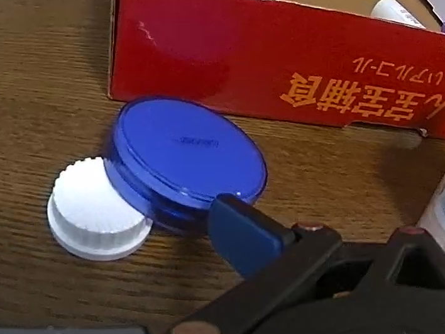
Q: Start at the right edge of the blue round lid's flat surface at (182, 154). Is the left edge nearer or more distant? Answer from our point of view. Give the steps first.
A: Normal (right, down, forward): (0.41, -0.68, -0.61)
Result: nearer
